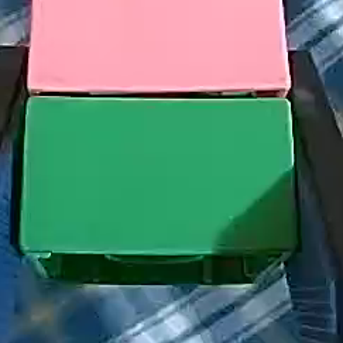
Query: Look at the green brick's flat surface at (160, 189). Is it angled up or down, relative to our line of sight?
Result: Up.
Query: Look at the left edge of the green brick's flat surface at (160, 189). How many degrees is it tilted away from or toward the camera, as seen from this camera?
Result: 2° away.
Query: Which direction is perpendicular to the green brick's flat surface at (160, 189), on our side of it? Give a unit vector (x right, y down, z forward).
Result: x=-0.02, y=-0.24, z=-0.97
